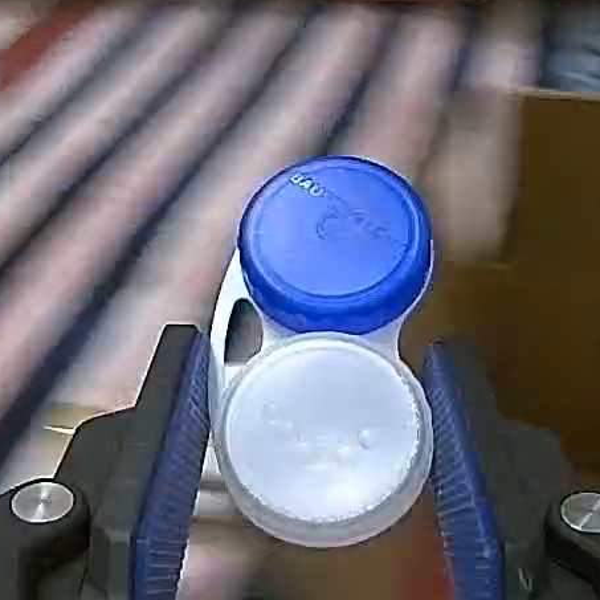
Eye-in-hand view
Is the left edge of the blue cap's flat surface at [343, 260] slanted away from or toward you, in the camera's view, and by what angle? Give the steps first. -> Normal (right, down, forward): (0.01, -0.43, -0.90)
Result: toward by 3 deg
